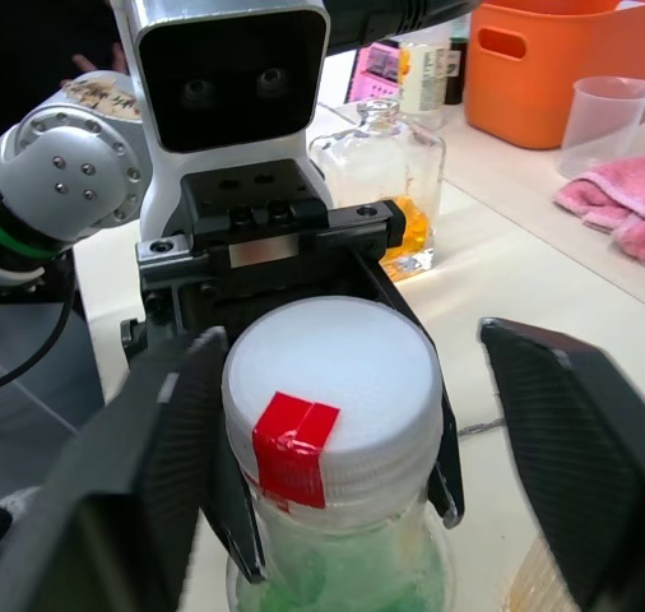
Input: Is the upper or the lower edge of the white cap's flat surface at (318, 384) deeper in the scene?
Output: Upper
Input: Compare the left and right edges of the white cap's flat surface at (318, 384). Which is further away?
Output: Left
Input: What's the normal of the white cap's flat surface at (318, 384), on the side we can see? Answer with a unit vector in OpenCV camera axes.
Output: [-0.13, -0.80, -0.59]
